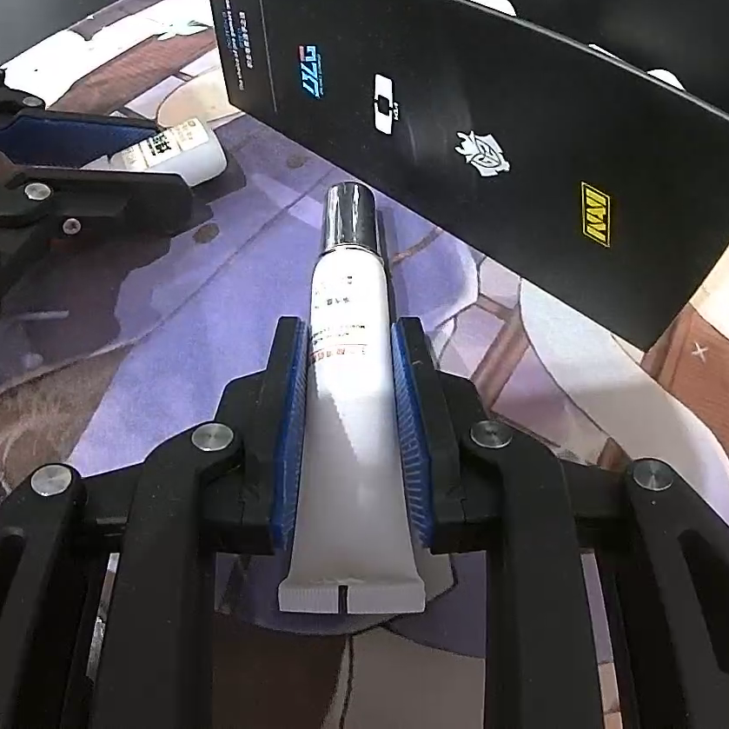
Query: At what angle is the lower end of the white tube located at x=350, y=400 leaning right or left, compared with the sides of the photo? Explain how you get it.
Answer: Ends: lower x=349, y=615; upper x=351, y=182
Result: 0°
